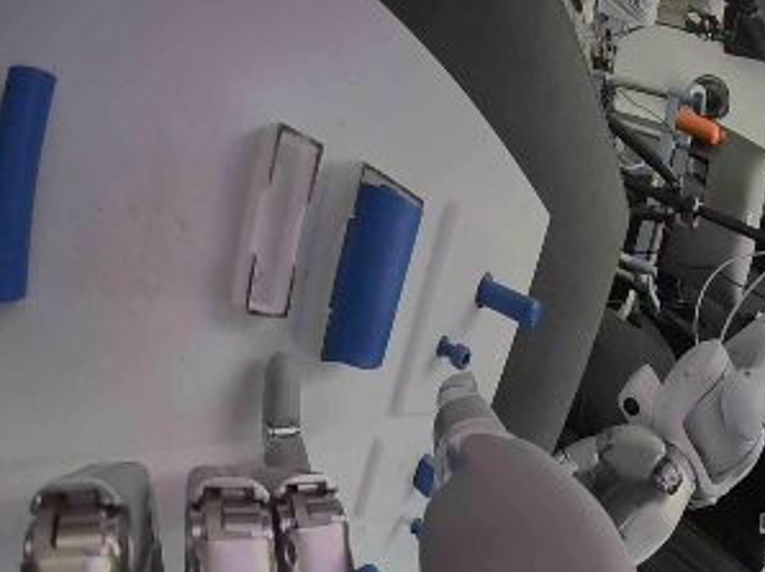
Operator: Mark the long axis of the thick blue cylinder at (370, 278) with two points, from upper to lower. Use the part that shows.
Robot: (394, 189) and (348, 366)
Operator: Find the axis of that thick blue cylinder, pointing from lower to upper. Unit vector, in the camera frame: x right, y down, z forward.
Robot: x=0.31, y=-0.94, z=-0.10
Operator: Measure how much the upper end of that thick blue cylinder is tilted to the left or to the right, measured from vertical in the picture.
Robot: right by 15 degrees
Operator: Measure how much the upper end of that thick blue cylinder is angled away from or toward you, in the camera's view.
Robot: toward by 6 degrees
